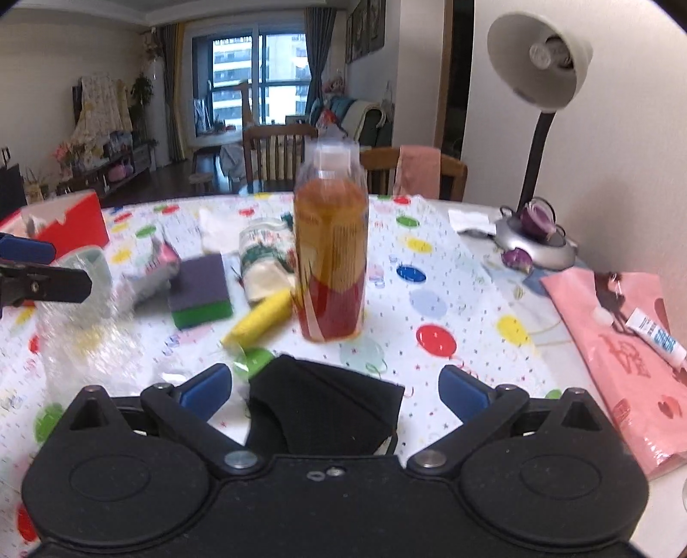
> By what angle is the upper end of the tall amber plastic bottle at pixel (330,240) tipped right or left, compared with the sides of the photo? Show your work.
Ends: upper (332,139); lower (330,342)
Result: 0 degrees
